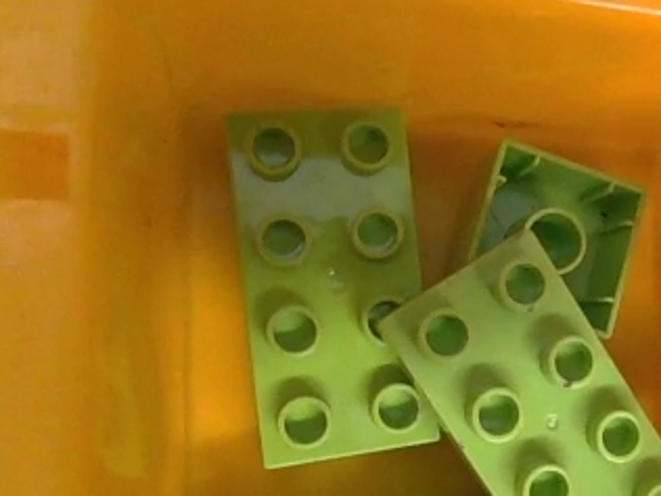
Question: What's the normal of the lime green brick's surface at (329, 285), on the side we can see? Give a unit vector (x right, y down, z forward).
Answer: [0.05, -0.07, -1.00]

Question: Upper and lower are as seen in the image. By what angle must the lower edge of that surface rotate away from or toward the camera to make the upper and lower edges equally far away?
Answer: turn it 2° away from the camera

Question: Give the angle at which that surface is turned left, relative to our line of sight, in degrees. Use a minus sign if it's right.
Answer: -3

